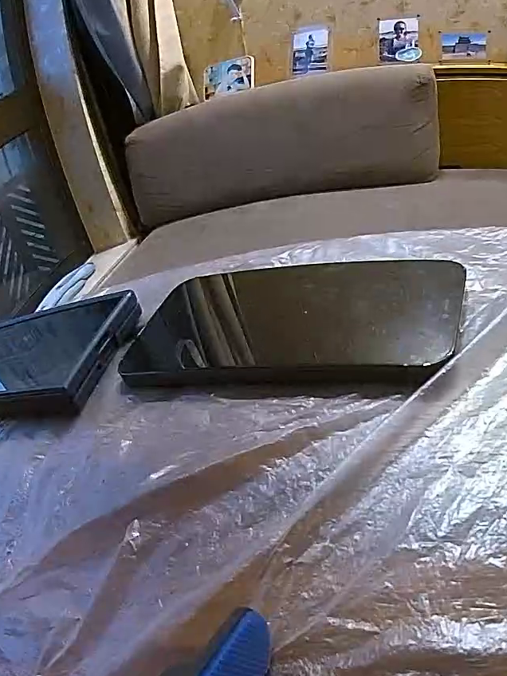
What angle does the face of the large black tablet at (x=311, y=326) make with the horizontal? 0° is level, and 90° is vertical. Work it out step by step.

Normal (right, down, forward): x=-0.33, y=-0.76, z=-0.56
Up: x=-0.32, y=-0.78, z=-0.54
Result: 1 degree

